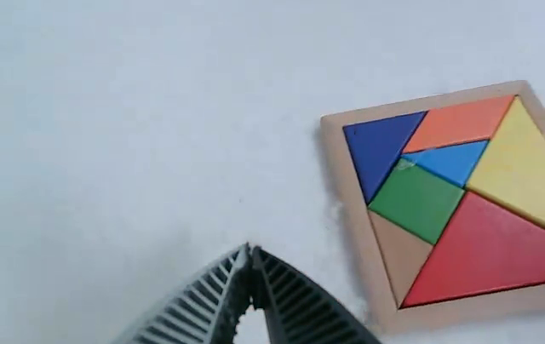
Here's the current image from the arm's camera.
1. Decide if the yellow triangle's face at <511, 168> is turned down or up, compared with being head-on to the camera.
Up.
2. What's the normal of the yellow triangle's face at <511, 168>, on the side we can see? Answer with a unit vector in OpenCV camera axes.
[-0.10, -0.49, -0.87]
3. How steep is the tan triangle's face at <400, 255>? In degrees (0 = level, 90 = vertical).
2°.
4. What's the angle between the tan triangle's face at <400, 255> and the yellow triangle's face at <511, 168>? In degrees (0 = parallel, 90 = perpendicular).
3°.
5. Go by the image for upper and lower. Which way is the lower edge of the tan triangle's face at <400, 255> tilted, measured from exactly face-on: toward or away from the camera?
Toward the camera.
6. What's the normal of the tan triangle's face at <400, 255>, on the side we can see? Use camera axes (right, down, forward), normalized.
[-0.14, -0.47, -0.87]
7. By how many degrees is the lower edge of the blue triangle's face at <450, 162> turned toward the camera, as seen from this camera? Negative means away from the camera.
34
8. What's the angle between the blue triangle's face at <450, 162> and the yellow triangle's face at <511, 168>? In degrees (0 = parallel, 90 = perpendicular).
3°.
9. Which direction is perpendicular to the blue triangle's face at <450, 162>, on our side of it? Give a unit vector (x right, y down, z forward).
[-0.12, -0.53, -0.84]
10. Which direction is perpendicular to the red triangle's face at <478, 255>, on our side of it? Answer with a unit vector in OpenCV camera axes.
[-0.14, -0.47, -0.87]
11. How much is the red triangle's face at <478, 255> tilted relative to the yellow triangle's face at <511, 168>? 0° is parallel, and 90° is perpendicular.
2°.
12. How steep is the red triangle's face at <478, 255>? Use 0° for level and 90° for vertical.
2°.
